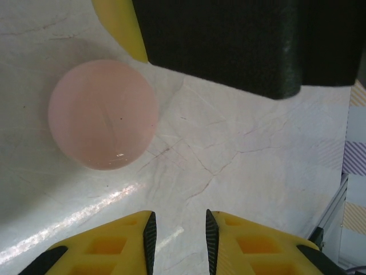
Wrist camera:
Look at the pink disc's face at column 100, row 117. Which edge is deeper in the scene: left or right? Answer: Right.
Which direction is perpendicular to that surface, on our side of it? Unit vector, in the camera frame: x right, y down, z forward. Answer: [0.68, 0.14, -0.72]
